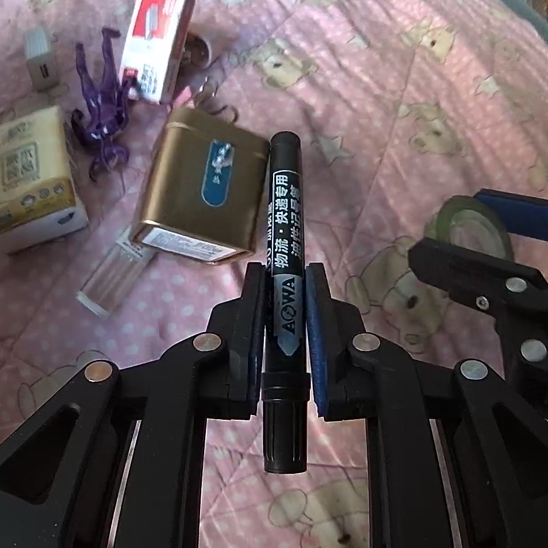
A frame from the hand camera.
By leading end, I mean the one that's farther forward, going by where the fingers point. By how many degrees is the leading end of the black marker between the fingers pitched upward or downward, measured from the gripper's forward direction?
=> 38° upward
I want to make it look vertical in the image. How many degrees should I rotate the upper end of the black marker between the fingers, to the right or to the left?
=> 0°
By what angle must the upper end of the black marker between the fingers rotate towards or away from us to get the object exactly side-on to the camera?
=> Turn it 21° towards us
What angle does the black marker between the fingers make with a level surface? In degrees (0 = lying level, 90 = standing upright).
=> 4°
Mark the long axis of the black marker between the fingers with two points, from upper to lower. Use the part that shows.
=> (286, 131) and (284, 473)
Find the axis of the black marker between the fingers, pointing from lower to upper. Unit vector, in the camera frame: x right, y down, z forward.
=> (0.02, -0.93, 0.37)
